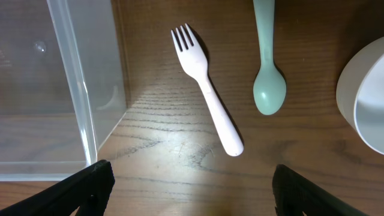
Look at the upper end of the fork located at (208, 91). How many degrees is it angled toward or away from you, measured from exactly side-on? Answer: Toward by 19°
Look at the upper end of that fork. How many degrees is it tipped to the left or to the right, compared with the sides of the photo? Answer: Left by 25°
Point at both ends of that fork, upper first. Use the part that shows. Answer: (177, 26) and (237, 155)
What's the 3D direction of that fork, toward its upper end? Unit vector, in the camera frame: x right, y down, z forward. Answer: (-0.43, -0.84, -0.32)
